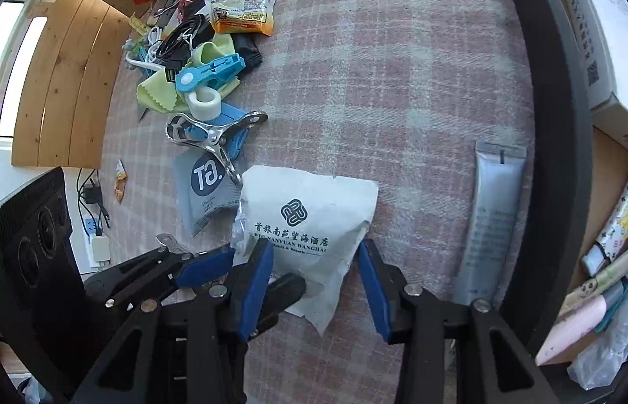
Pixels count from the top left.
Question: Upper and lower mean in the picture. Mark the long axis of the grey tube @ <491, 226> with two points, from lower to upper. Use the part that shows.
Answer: <469, 306> and <501, 143>

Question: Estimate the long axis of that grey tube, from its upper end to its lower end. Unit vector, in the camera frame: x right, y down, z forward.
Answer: x=-0.18, y=0.98, z=0.06

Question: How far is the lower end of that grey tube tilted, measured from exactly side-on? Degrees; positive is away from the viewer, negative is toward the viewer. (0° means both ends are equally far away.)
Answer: 1

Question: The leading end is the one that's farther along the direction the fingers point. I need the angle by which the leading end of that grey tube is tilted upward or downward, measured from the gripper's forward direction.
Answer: Upward by 74°

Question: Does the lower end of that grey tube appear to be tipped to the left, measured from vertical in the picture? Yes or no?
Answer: Yes

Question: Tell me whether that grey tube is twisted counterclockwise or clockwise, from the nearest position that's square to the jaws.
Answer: Clockwise

